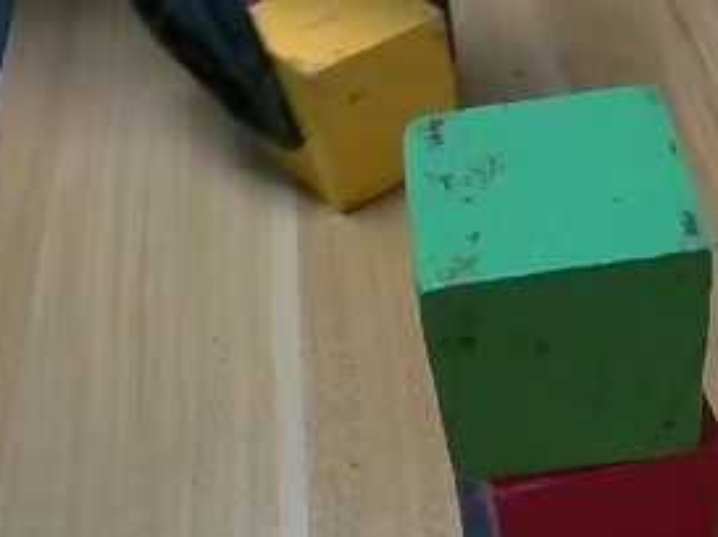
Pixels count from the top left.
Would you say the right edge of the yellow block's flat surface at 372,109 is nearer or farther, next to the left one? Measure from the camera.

farther

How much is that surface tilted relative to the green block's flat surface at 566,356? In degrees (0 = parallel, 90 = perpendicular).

29°

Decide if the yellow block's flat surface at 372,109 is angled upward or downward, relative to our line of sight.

downward

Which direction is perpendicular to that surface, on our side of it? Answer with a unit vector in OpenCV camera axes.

(0.50, 0.41, -0.76)

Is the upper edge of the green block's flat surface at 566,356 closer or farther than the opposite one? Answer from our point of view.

closer

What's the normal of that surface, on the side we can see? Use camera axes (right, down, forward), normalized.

(0.03, 0.59, -0.81)

